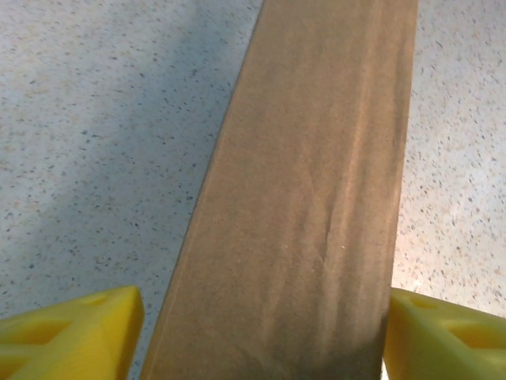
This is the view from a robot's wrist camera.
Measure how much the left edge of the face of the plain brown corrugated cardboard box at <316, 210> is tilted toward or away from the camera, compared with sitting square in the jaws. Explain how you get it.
Normal (right, down, forward): [0.03, -0.36, -0.93]
Line between the fingertips: [1.00, 0.00, -0.02]
Result: toward the camera by 3 deg
